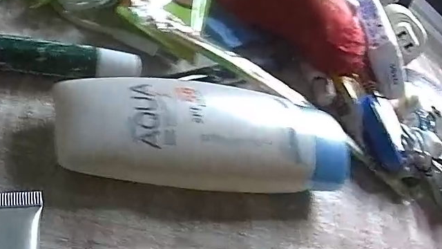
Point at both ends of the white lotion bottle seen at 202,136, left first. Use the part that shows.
51,122 and 350,160

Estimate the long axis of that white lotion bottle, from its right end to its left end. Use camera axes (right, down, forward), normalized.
[-0.87, -0.10, -0.48]

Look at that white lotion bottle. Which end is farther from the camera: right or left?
right

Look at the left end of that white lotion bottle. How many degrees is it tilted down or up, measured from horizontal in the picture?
up by 7 deg

